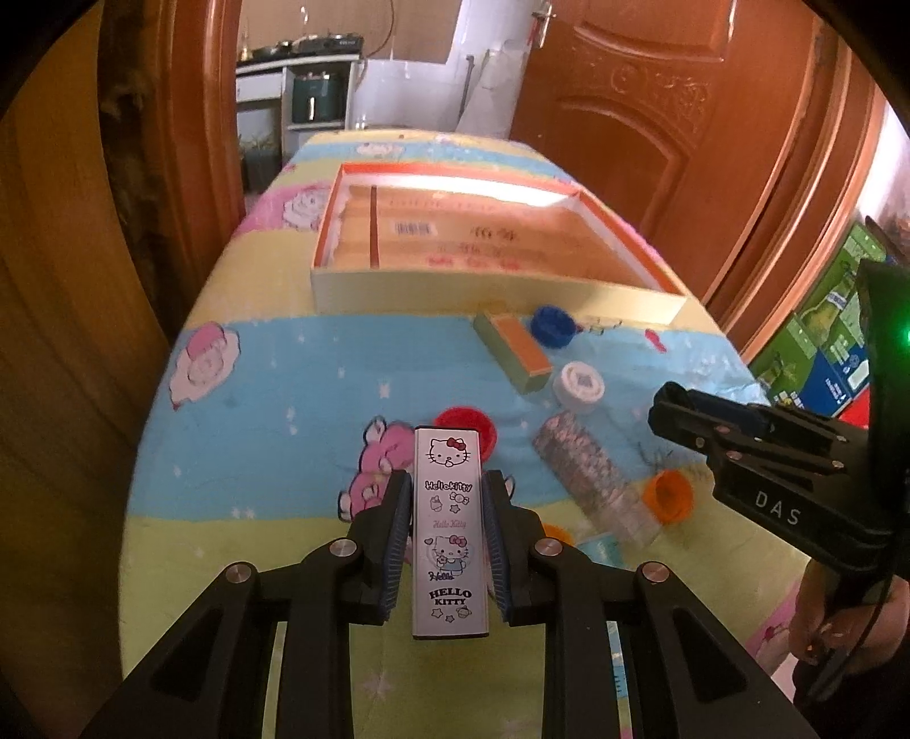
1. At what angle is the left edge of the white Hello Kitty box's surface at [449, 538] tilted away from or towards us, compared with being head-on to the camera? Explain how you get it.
Normal (right, down, forward): x=0.15, y=-0.57, z=-0.81
Result: 8 deg towards us
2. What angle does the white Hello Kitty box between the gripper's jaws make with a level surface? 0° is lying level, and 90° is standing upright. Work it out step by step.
Ends: upper [447, 426]; lower [453, 638]
Axis, lower to upper (right, down, forward): x=-0.04, y=-0.82, z=0.57
Up: x=0.17, y=-0.65, z=-0.74
Result: 6 deg
